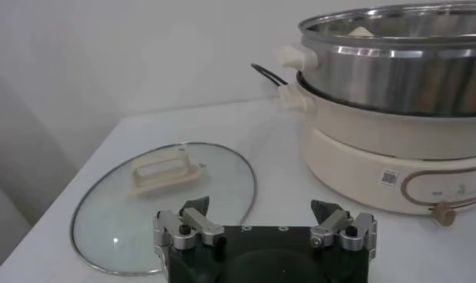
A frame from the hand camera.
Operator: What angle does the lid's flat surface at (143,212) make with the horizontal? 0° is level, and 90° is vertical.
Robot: 0 degrees.
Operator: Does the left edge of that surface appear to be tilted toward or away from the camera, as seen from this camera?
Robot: Away from the camera.
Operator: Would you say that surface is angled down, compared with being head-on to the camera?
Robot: No.
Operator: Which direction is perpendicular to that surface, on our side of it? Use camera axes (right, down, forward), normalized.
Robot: x=-0.09, y=-0.85, z=-0.51
